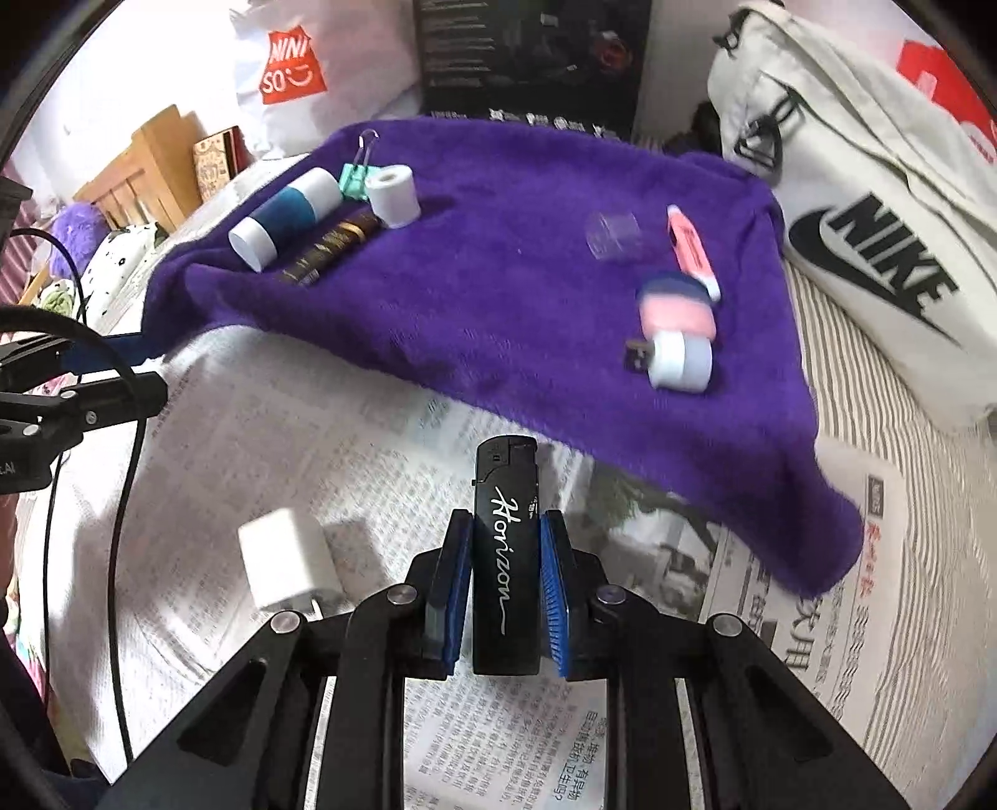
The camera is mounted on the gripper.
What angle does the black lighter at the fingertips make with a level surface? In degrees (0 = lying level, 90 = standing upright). 1 degree
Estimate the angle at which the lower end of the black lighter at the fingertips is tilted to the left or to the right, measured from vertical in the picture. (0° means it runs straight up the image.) 1 degree right
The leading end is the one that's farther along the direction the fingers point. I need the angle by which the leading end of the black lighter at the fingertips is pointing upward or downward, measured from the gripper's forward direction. 49 degrees up
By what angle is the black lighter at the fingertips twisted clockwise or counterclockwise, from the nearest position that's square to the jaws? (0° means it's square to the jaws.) 1 degree CCW
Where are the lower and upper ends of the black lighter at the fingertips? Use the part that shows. (x=507, y=675) and (x=504, y=435)
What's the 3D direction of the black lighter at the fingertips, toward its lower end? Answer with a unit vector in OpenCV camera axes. x=0.00, y=0.87, z=-0.49
